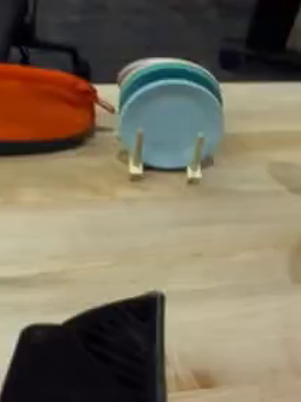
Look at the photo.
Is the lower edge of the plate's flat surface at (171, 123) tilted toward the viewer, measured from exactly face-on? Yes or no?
No
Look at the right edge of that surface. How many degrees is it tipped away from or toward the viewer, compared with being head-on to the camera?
4° away
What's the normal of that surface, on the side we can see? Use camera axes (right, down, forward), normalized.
x=0.03, y=0.71, z=-0.70
